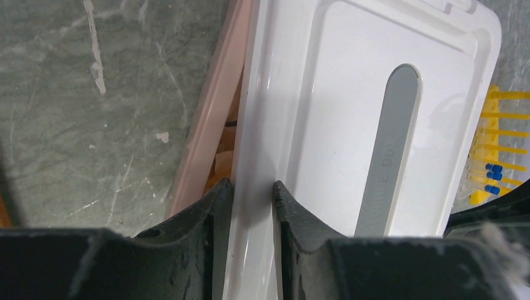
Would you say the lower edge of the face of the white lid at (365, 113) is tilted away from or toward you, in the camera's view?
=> Away from me.
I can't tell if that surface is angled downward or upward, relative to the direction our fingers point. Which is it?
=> Upward.
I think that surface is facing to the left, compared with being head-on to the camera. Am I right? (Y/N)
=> N
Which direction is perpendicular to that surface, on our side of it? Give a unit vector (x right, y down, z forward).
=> (0.43, 0.21, -0.88)
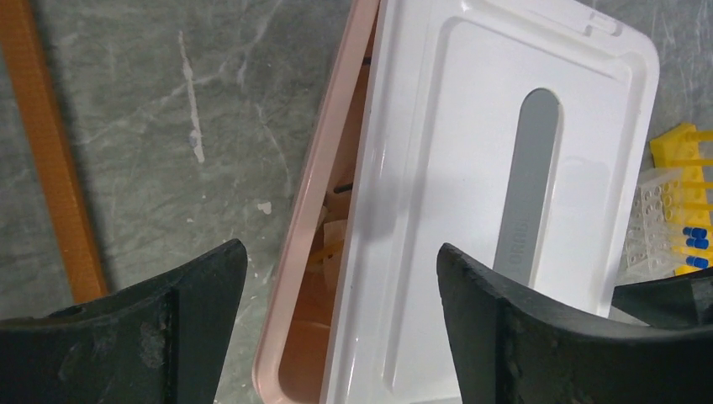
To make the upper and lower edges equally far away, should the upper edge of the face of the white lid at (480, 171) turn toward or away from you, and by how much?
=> Turn it 2 degrees away from me.
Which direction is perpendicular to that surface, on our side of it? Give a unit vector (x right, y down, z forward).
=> (0.36, 0.09, -0.93)
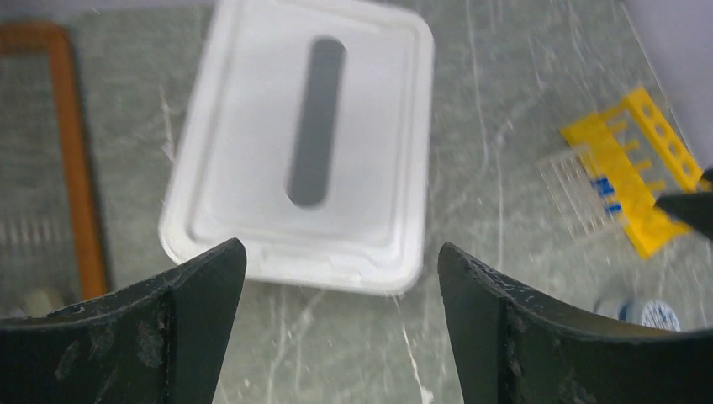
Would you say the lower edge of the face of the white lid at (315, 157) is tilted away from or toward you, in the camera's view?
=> Toward me.
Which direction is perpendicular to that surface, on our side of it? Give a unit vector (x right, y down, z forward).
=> (0.21, -0.24, -0.95)
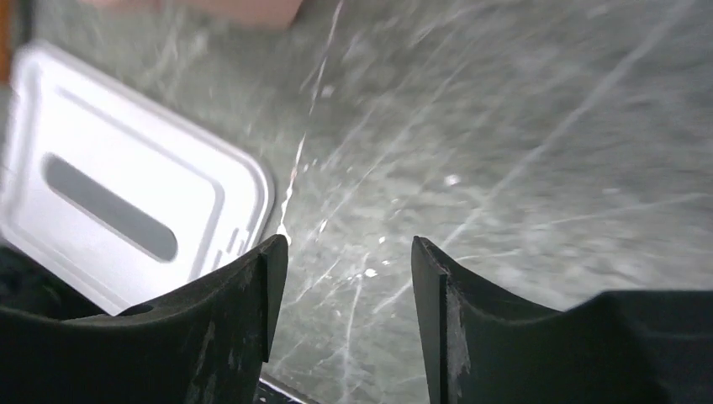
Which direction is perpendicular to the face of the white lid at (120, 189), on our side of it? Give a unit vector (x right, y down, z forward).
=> (-0.31, 0.09, -0.95)
